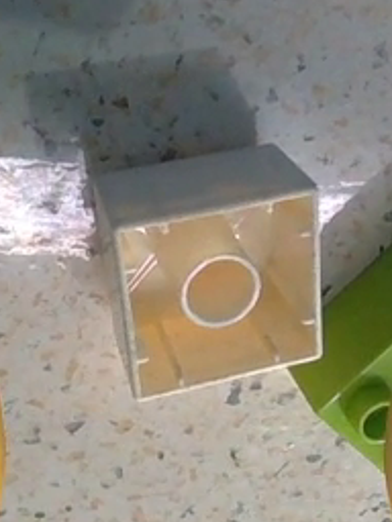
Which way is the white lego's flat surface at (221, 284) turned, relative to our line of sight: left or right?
Right
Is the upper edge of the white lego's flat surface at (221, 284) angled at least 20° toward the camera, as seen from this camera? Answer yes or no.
Yes
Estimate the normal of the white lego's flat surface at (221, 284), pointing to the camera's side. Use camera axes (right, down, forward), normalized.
x=0.19, y=0.53, z=-0.82
